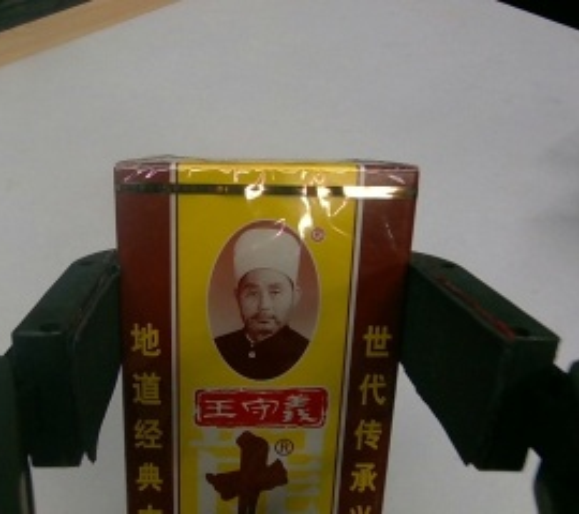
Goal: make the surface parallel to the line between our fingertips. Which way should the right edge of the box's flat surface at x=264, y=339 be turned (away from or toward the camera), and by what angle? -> 0°
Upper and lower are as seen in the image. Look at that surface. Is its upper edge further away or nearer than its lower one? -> nearer
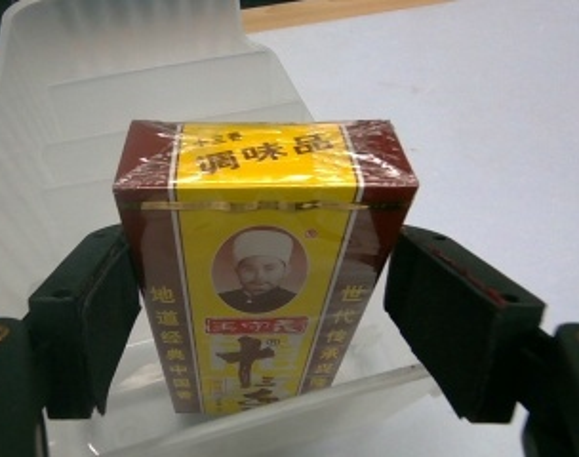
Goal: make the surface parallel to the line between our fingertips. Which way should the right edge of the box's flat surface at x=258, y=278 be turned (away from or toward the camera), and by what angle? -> 0°
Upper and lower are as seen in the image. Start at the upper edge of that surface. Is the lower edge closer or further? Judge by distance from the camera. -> further
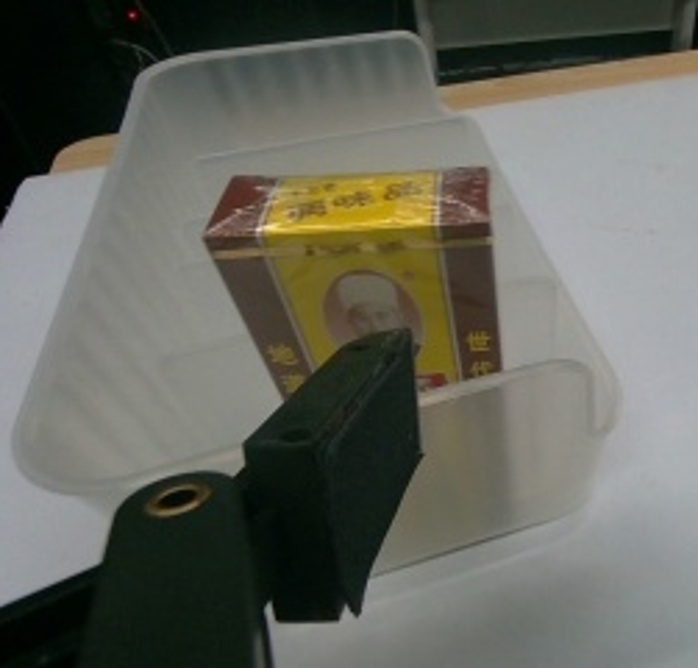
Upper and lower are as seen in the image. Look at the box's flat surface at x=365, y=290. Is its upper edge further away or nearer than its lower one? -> nearer
